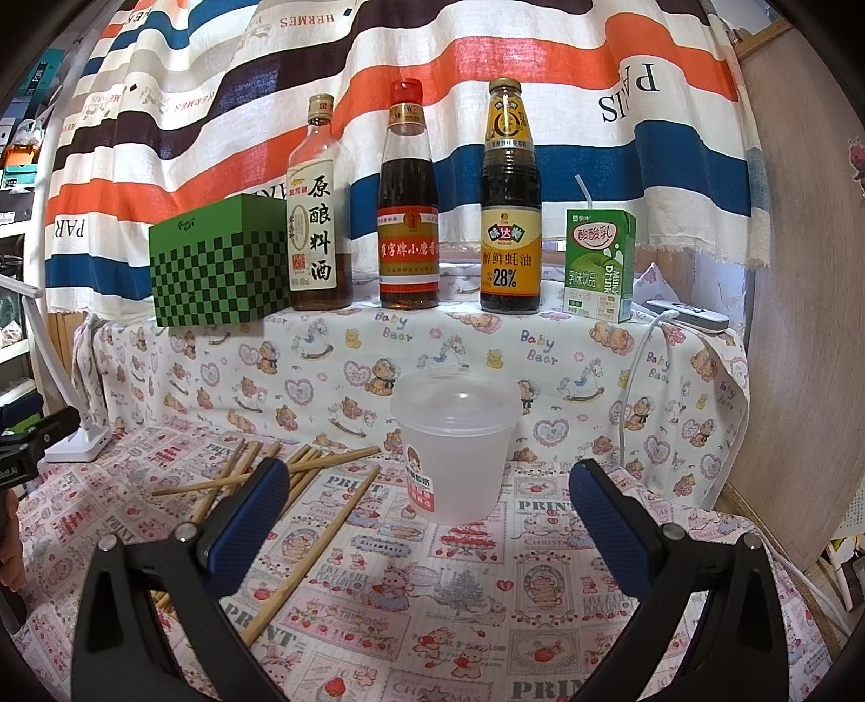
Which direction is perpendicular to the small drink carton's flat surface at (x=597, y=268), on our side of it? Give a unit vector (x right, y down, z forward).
(-0.78, 0.15, -0.61)

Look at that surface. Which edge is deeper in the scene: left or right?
the left edge

